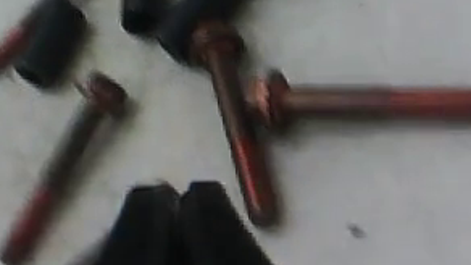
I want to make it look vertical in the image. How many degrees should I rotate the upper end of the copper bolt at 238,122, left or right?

Turn it right by 16 degrees.

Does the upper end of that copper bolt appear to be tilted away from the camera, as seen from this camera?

Yep.

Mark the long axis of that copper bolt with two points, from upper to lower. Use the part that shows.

209,22 and 268,226

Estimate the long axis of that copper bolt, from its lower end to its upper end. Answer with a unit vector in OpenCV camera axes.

[-0.21, -0.77, 0.60]

